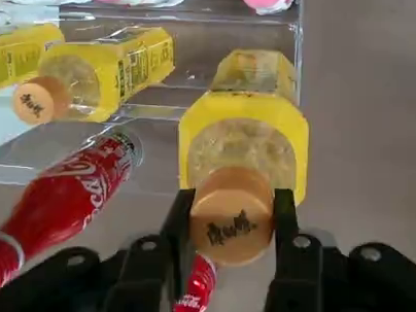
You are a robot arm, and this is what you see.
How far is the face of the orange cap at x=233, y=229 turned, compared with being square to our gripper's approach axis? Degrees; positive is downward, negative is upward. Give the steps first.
Normal (right, down, forward): [-0.12, 0.34, -0.93]
Fingers: [0.13, -0.33, 0.94]
Result: 1
